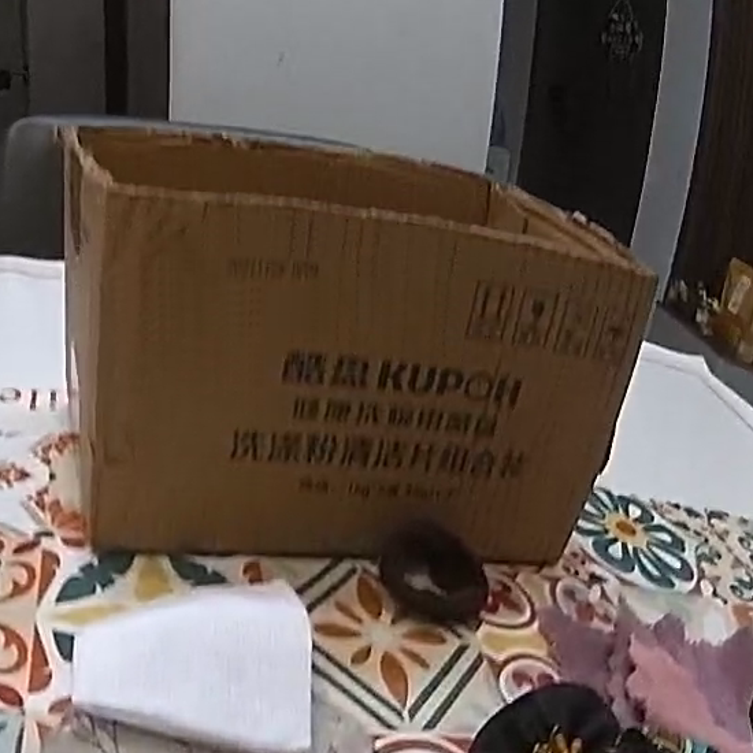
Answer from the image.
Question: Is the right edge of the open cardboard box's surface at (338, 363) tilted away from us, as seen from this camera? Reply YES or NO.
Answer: YES

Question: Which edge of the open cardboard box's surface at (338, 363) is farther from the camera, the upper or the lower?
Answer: the lower edge

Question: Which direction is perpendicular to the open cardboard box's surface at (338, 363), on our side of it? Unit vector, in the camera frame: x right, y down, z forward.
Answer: (0.33, 0.45, -0.83)

